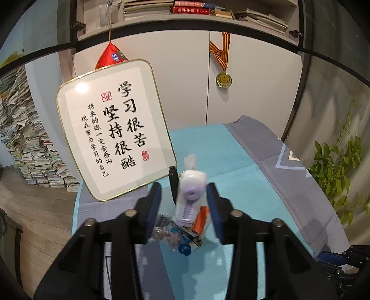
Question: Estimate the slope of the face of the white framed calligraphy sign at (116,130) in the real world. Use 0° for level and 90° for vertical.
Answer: 64°

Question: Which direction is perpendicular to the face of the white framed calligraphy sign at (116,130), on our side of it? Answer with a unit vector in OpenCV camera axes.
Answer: x=0.45, y=0.20, z=-0.87

